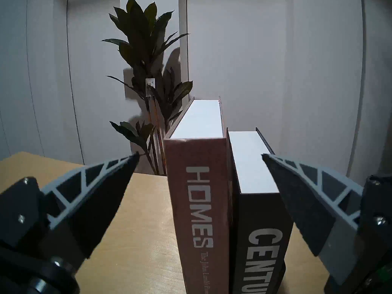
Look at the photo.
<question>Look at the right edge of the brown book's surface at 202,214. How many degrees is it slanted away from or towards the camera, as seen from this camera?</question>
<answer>towards by 4 deg</answer>
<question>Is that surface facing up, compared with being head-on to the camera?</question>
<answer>no</answer>
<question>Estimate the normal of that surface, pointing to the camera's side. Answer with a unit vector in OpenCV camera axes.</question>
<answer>[-0.08, 0.42, -0.91]</answer>
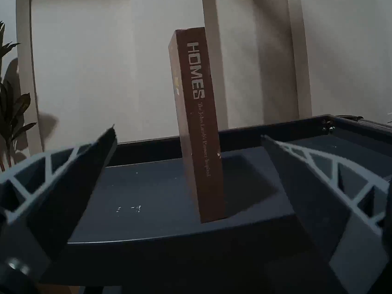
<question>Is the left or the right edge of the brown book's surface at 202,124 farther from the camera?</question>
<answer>right</answer>
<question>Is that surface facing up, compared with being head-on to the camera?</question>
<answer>no</answer>
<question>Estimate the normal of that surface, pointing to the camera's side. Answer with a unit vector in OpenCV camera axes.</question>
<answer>[0.18, 0.30, -0.94]</answer>
